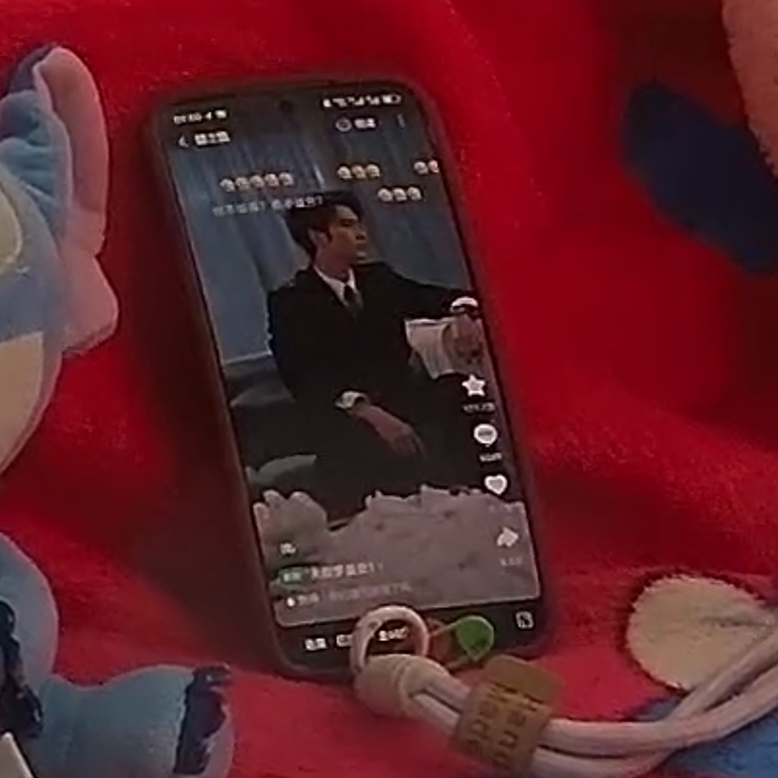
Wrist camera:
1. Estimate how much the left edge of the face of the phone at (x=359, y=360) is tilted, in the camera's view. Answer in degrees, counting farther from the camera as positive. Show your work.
Normal (right, down, forward): (0.19, -0.23, -0.95)
Result: -10
